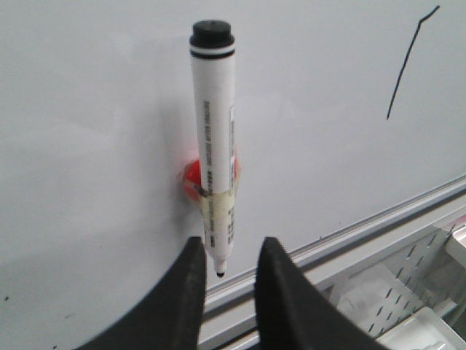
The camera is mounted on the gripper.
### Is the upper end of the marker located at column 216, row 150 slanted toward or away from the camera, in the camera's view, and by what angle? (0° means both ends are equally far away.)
37° toward

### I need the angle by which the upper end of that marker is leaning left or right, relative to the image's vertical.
2° left

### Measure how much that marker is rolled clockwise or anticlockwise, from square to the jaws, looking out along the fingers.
3° anticlockwise

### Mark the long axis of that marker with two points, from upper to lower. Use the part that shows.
column 211, row 20 and column 221, row 276

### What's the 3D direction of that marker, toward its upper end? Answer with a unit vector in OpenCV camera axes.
(-0.01, -0.81, -0.59)

